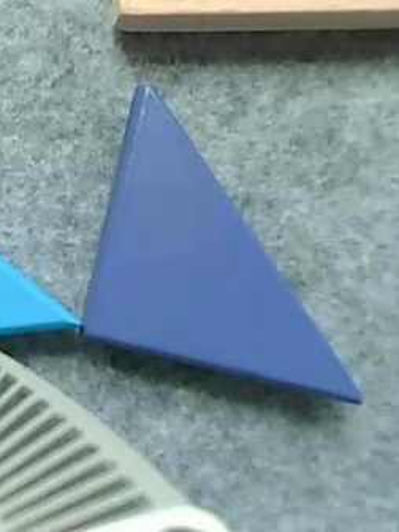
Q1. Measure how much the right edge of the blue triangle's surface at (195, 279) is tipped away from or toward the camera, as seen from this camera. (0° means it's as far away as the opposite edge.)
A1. Away by 13 deg

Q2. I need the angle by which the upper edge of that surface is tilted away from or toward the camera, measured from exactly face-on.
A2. Away by 1 deg

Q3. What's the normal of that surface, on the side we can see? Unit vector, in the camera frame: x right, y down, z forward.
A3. x=0.23, y=-0.03, z=-0.97

